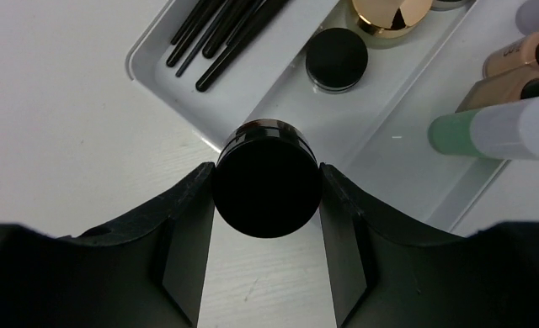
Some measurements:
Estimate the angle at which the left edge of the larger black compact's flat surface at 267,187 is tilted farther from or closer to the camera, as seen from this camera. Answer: 0°.
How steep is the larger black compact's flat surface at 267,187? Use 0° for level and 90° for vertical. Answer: 17°.
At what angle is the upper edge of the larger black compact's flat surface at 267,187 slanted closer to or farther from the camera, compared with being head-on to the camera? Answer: Closer to the camera by 23°.
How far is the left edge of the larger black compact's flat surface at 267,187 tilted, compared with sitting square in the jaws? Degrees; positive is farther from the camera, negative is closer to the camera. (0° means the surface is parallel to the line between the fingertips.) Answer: -1
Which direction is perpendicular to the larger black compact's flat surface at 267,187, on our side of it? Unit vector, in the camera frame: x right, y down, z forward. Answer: x=0.00, y=0.33, z=-0.94
